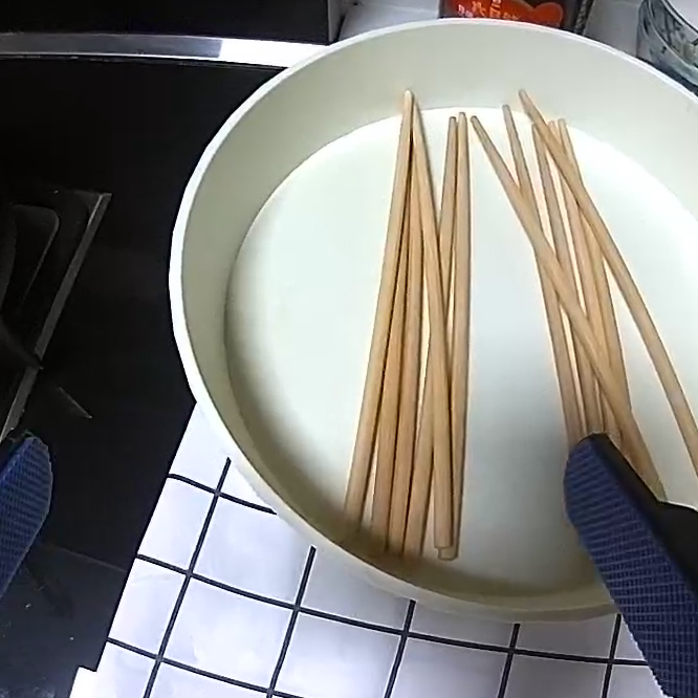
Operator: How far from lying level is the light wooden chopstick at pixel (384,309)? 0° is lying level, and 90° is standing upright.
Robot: 3°
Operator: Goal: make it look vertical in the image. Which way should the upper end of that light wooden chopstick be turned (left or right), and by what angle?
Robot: turn it left by 8°
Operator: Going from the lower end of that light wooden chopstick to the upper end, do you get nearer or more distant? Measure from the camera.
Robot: more distant
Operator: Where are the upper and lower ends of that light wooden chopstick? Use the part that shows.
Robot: (410,92) and (351,524)
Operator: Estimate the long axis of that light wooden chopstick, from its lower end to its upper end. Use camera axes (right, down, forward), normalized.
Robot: x=0.15, y=-0.91, z=0.39
